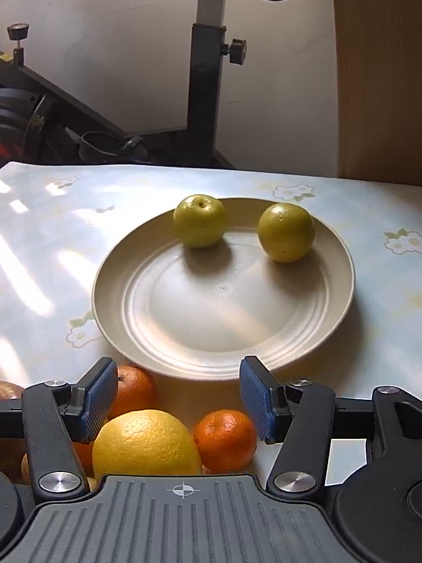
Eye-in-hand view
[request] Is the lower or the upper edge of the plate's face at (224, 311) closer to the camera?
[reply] Lower
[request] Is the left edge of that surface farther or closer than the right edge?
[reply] Farther
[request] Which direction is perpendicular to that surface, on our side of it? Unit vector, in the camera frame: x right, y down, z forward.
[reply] [-0.13, -0.72, -0.68]
